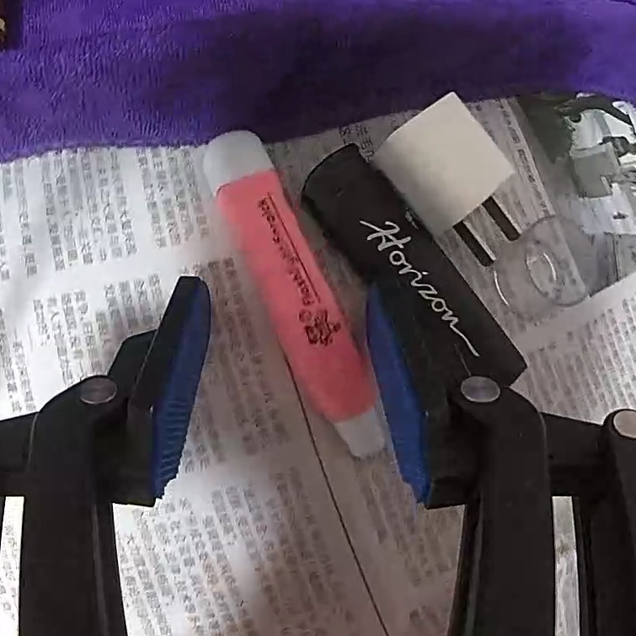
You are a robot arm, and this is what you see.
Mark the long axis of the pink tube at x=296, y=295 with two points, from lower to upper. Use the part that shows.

x=374, y=453 and x=221, y=135

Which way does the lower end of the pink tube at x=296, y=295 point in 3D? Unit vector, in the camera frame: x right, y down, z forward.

[0.43, 0.90, 0.04]

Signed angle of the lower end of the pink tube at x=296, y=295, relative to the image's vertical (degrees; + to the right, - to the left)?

26

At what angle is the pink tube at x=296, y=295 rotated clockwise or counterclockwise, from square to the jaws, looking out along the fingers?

CCW by 29 degrees.

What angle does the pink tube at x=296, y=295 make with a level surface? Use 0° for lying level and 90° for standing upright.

4 degrees.

